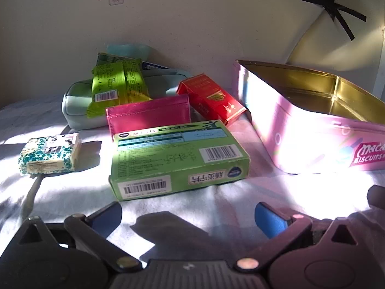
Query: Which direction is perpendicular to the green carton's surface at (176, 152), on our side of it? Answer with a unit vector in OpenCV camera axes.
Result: (0.00, -0.81, -0.59)
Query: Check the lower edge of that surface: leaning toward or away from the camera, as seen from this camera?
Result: toward
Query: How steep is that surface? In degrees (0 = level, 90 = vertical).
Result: 2 degrees
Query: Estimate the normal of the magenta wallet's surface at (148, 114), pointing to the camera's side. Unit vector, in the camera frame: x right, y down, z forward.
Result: (0.31, 0.19, -0.93)
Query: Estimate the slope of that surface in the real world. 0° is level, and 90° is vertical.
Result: 69 degrees
